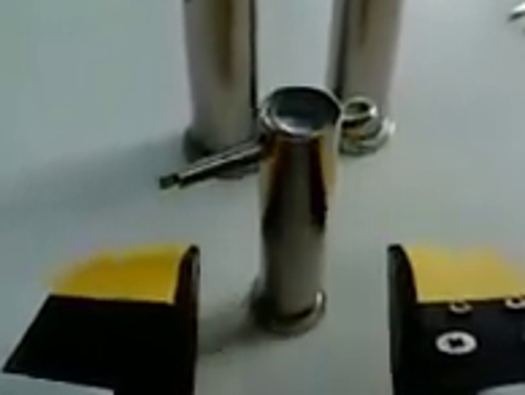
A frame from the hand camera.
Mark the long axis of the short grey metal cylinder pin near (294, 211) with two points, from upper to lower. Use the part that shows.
(302, 87) and (285, 334)
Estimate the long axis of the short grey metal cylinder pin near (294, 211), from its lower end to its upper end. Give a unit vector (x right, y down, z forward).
[0.01, -0.67, -0.74]
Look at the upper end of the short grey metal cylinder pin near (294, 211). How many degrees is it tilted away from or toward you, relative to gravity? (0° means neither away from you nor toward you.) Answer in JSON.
{"direction": "away", "degrees": 2}
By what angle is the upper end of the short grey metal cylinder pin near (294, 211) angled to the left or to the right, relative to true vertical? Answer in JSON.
{"direction": "left", "degrees": 1}
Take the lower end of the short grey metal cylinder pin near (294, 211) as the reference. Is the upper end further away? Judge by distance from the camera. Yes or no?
No.
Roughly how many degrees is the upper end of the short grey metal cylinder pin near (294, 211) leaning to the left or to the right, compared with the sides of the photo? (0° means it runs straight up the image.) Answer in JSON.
{"direction": "right", "degrees": 4}
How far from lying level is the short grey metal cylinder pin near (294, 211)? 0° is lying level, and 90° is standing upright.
88 degrees.
